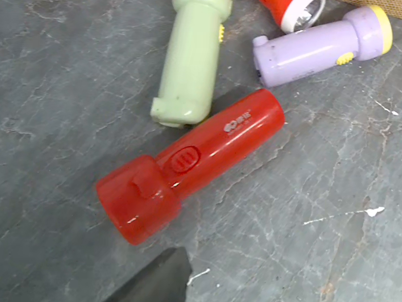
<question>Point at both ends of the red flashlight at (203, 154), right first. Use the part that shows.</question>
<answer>(278, 102) and (110, 218)</answer>
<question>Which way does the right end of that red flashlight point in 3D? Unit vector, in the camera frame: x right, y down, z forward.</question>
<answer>(0.84, -0.54, 0.10)</answer>
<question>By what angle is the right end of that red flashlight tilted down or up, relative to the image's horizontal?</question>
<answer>up by 35 deg</answer>
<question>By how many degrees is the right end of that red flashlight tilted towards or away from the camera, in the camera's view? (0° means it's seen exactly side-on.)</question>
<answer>away from the camera by 6 deg</answer>
